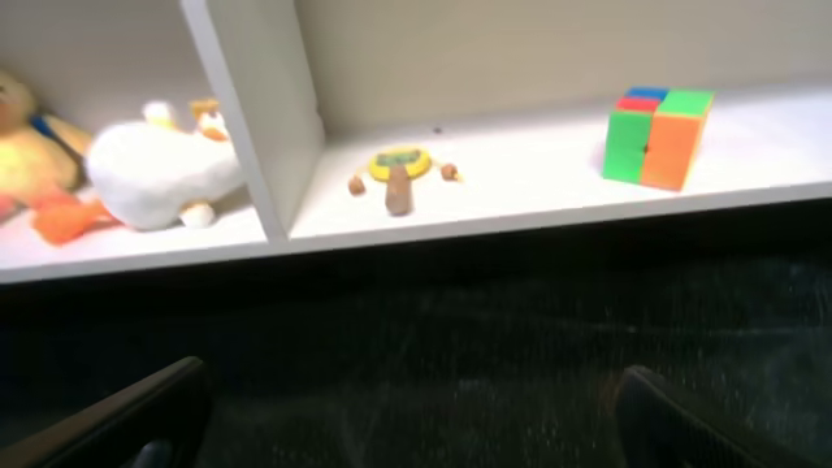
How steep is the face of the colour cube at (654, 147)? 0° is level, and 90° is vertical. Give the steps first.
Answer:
Normal (right, down, forward): [-0.59, 0.50, -0.63]
Up: [-0.13, -0.81, -0.57]
Result: 88 degrees.
